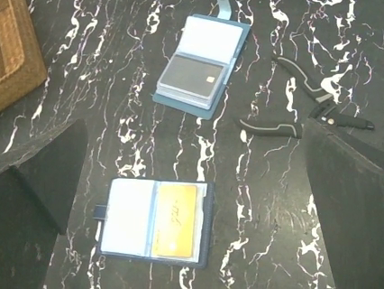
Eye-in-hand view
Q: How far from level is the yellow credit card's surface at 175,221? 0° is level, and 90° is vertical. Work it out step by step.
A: Normal (right, down, forward): x=-0.35, y=-0.29, z=-0.89
Up: x=-0.35, y=-0.29, z=-0.89
Result: 0 degrees.
